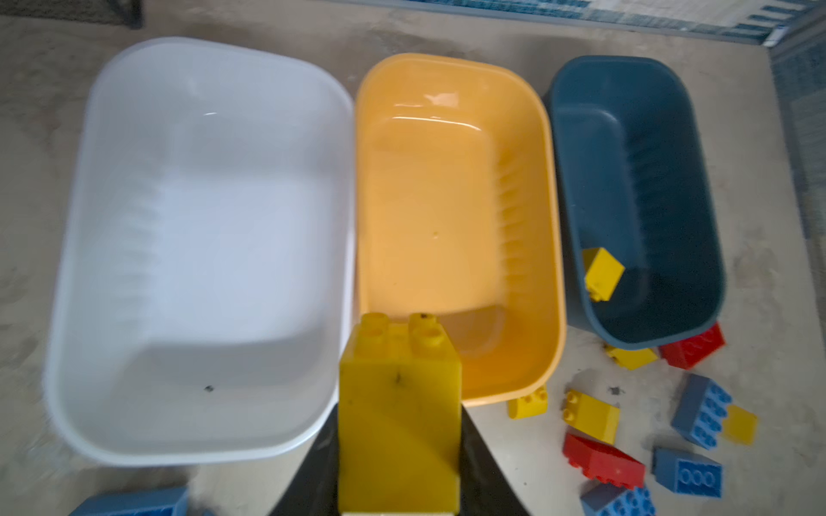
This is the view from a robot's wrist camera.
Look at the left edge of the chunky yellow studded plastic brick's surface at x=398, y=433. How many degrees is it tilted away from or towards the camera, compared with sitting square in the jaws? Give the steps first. Normal (right, down, forward): (0.08, 0.03, -1.00)
Line between the fingertips: (1.00, 0.00, 0.07)
Result: Towards the camera by 1 deg.
